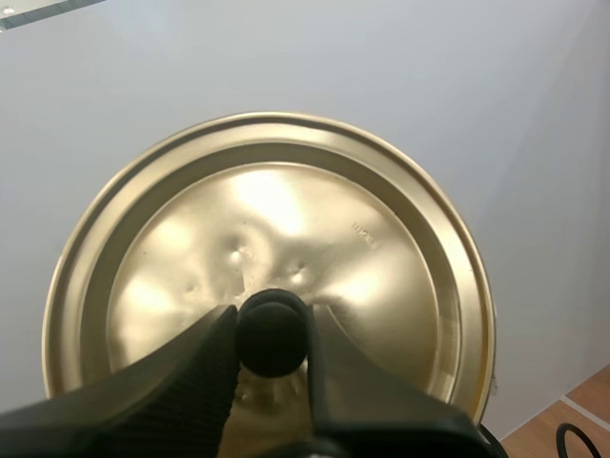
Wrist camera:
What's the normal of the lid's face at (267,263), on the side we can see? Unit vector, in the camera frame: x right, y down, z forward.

[-0.03, -0.08, -1.00]

